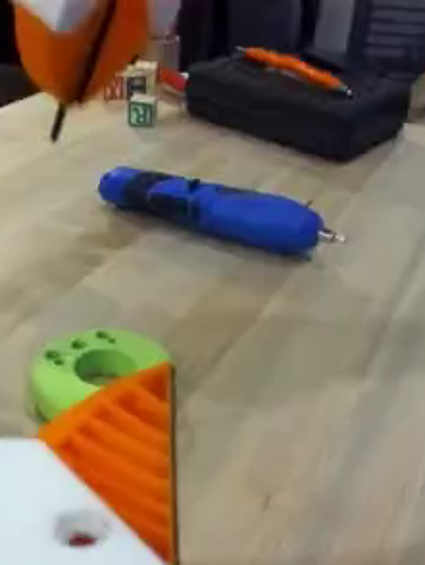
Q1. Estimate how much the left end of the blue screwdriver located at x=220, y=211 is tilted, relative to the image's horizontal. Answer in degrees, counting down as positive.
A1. -15

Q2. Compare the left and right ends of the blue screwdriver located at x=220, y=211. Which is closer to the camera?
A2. The right end.

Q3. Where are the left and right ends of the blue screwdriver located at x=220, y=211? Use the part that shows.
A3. x=100, y=179 and x=340, y=242

